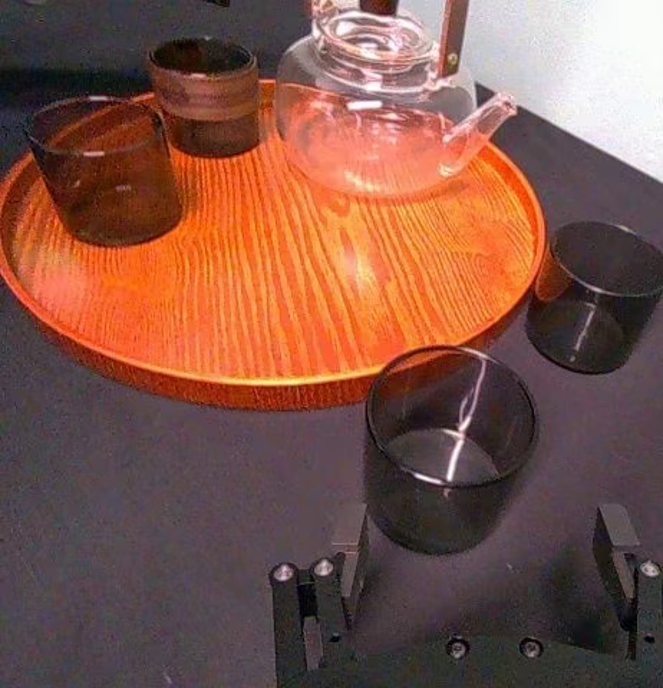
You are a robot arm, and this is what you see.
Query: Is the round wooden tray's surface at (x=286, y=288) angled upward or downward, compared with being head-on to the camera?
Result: Up.
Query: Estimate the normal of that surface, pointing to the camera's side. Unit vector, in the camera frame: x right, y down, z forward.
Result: (-0.01, -0.70, -0.72)
